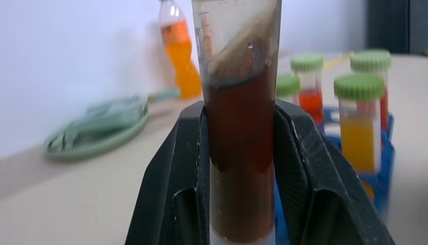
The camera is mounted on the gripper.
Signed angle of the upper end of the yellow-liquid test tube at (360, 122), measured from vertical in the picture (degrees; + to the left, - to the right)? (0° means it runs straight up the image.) 3
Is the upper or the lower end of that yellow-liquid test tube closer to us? The upper end
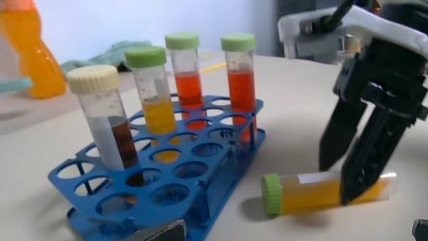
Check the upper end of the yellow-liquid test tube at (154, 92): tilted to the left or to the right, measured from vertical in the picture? To the left
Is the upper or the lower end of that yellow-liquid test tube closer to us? The upper end
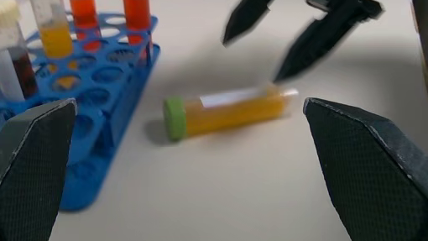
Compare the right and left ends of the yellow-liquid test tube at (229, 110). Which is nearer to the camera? The left end
